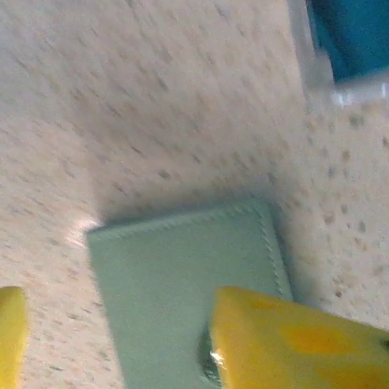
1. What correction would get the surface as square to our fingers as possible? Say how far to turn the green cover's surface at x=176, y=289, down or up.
Turn it 21 degrees down
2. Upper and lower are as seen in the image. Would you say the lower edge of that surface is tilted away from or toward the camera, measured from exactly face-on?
Away
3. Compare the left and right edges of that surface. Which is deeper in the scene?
Left
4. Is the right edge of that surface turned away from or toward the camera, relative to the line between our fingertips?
Toward
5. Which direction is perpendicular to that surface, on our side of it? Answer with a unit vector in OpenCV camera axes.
x=-0.25, y=0.16, z=-0.96
